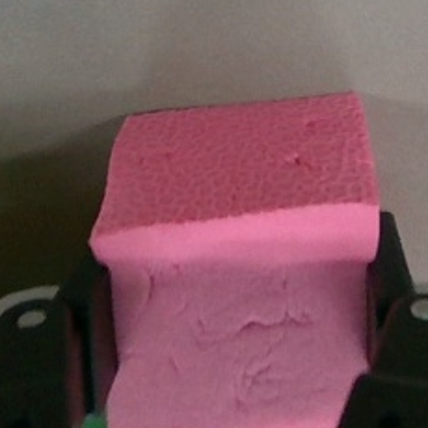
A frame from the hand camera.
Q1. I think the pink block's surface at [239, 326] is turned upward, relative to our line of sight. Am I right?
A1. No.

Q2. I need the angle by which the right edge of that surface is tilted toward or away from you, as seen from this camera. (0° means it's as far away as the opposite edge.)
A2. 3 deg toward.

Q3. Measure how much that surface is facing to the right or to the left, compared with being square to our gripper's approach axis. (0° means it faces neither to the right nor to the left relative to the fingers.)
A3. 1 deg right.

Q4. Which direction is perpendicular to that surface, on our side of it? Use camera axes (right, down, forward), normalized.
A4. [-0.08, 0.30, -0.95]

